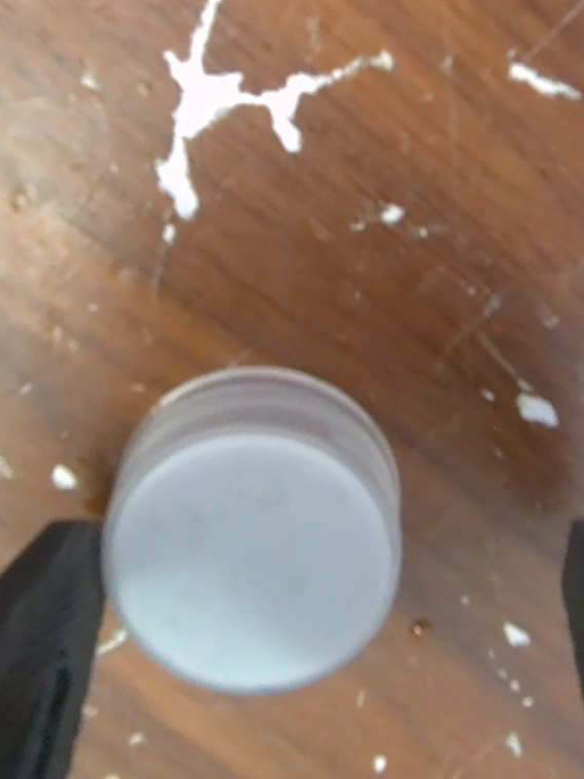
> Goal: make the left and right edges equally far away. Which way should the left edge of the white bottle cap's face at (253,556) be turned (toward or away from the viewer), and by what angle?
Turn it 4 degrees toward the viewer.
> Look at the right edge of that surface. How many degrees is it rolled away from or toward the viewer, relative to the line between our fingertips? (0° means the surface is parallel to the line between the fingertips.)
1 degree away.
